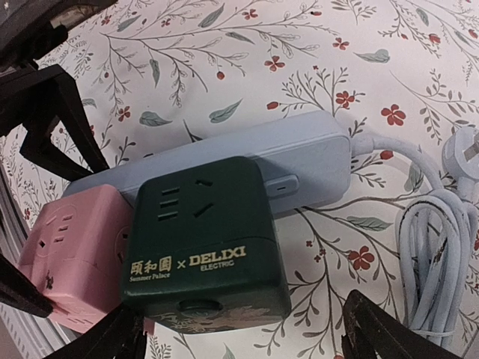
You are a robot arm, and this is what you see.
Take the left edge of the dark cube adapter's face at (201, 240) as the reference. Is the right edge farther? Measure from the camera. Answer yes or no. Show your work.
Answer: Normal (right, down, forward): (-0.22, -0.68, -0.70)
Result: No.
